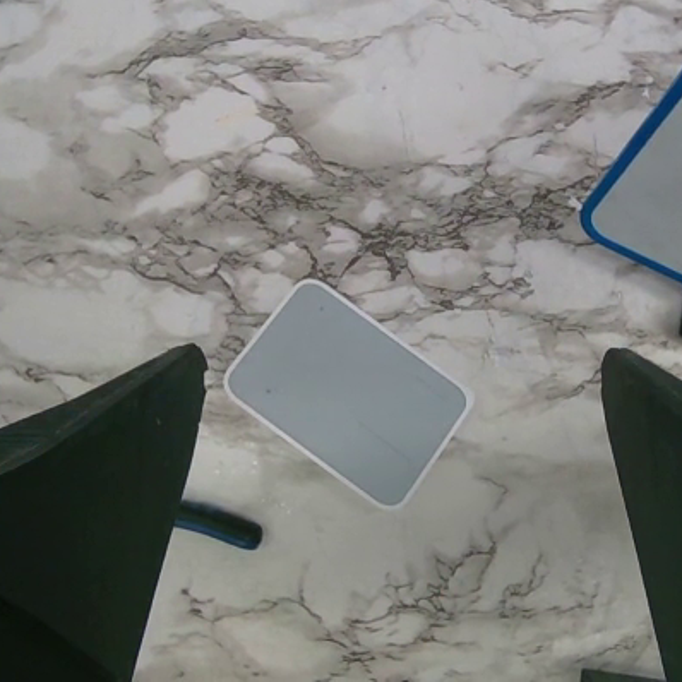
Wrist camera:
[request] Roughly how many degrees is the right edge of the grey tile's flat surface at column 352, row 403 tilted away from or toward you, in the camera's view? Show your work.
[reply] Normal (right, down, forward): (-0.01, -0.13, -0.99)
Result: 0°
